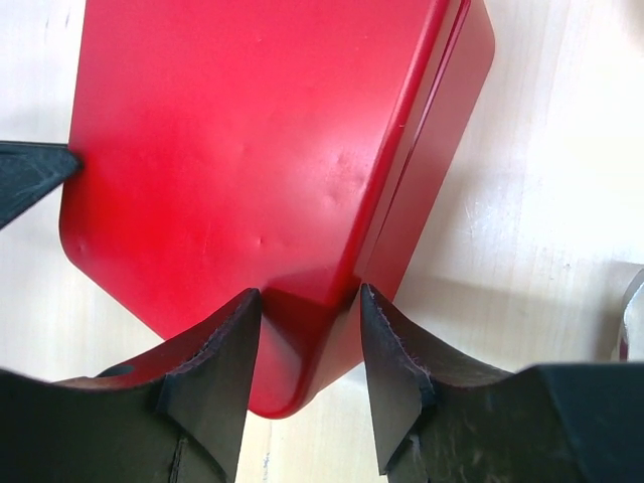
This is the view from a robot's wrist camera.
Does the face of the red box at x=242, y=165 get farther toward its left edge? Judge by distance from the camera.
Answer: yep
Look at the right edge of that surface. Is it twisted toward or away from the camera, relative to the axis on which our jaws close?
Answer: toward
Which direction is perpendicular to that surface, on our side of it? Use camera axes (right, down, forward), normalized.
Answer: [-0.52, 0.06, -0.86]
